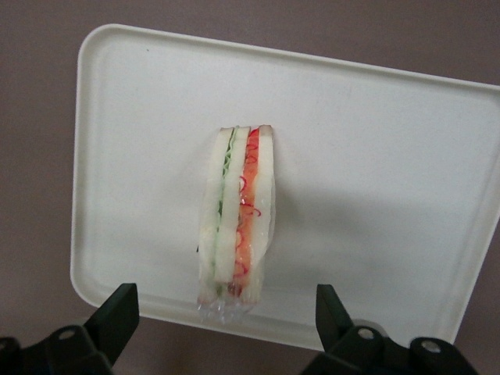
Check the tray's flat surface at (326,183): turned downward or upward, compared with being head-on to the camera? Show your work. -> Normal (right, down, forward): [-0.08, 0.20, -0.98]
Result: Down
